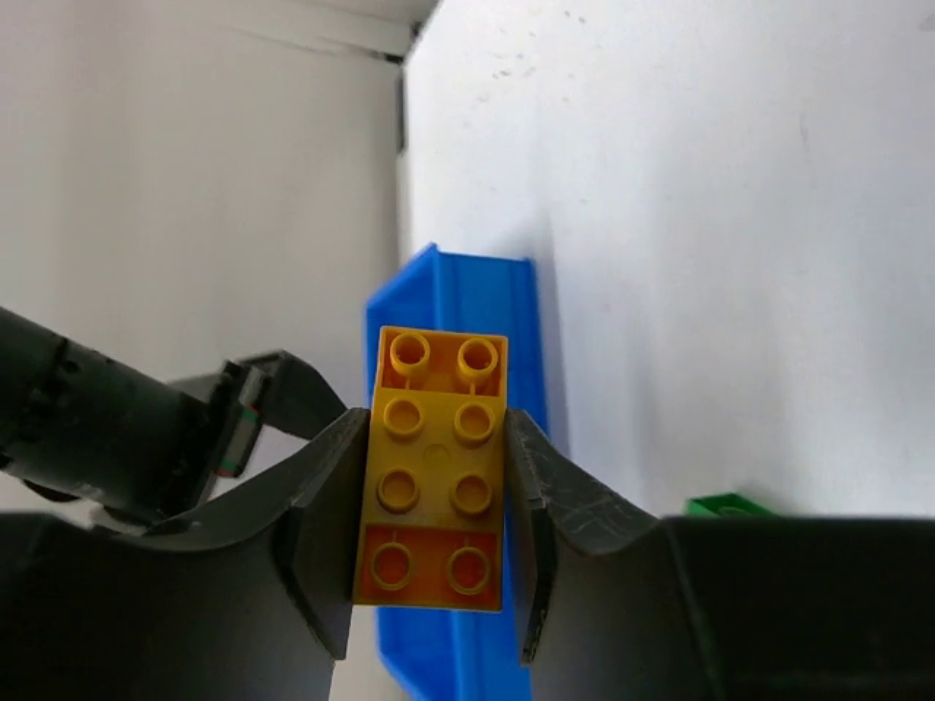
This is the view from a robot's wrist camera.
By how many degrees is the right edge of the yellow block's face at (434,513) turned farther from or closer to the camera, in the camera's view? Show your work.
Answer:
Normal (right, down, forward): [0.08, -0.30, -0.95]
Result: 1 deg farther
